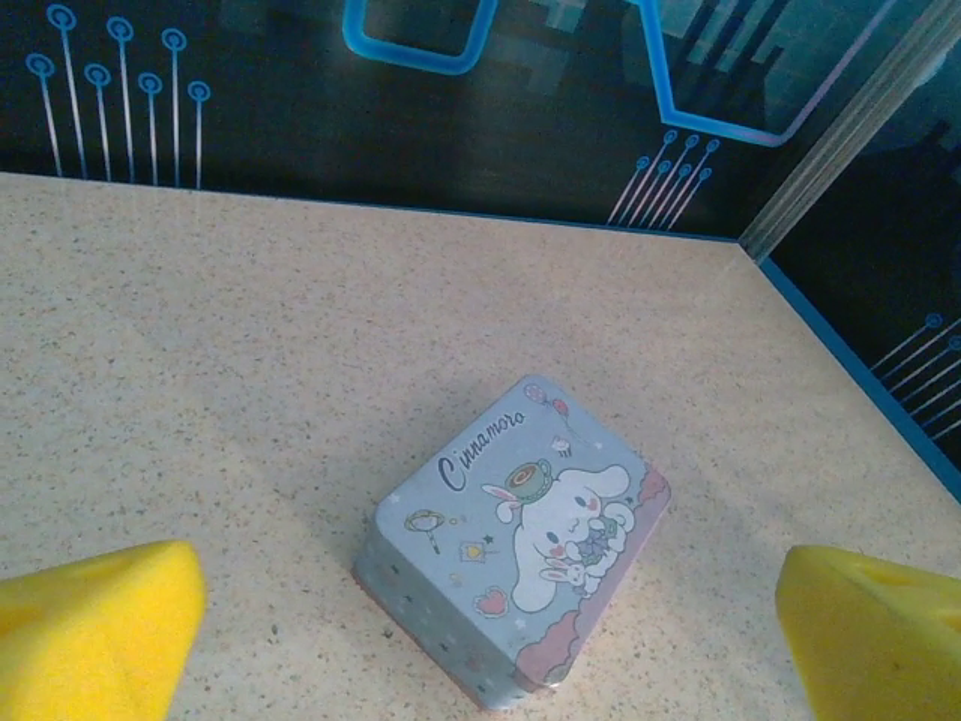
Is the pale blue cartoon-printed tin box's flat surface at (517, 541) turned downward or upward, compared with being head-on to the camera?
upward
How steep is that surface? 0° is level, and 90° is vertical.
1 degree
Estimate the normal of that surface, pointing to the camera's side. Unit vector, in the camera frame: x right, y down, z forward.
(0.34, -0.64, -0.69)
